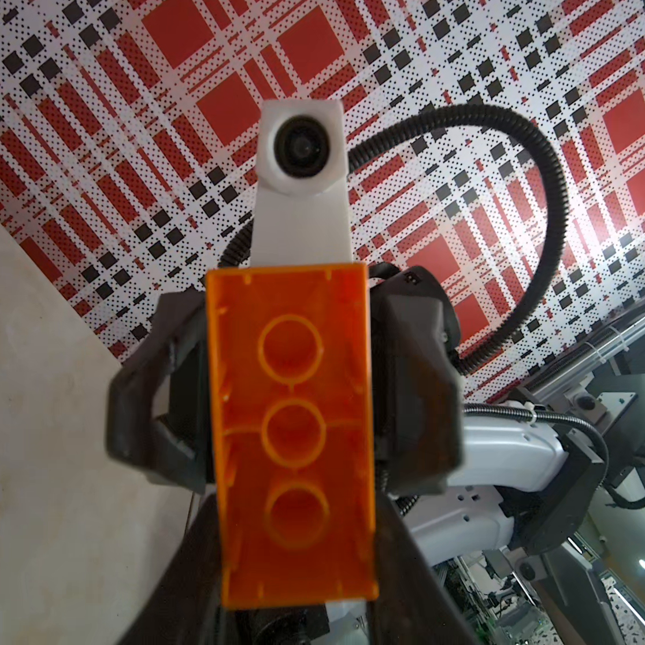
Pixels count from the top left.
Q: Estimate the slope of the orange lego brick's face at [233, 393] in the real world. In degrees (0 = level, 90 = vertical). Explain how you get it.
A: Normal (right, down, forward): [0.11, 0.02, -0.99]
Up: [0.83, -0.56, -0.04]
Result: 83°
